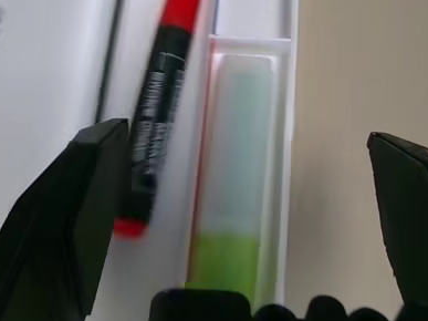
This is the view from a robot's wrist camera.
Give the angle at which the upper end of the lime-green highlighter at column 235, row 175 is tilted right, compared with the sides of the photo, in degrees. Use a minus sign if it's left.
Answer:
5
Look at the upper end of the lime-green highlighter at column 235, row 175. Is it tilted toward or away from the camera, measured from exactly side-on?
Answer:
away
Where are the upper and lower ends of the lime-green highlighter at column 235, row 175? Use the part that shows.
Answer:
column 246, row 55 and column 223, row 301
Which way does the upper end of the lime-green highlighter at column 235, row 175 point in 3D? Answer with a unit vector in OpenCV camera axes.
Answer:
x=0.11, y=-0.94, z=0.31
